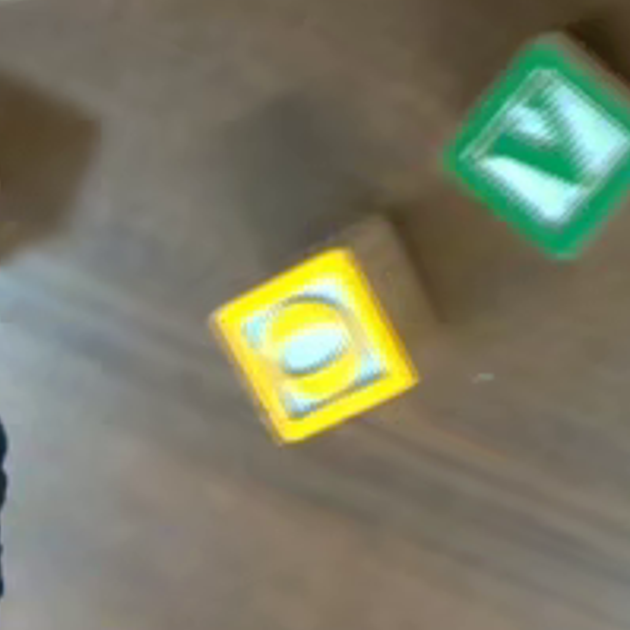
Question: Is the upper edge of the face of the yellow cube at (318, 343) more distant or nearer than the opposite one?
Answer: nearer

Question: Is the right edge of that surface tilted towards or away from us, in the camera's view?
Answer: towards

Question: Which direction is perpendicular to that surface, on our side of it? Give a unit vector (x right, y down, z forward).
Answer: (-0.32, 0.31, -0.90)

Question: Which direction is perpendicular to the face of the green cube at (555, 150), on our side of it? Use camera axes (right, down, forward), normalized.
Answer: (-0.29, 0.25, -0.92)

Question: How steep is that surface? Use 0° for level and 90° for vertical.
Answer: 2°

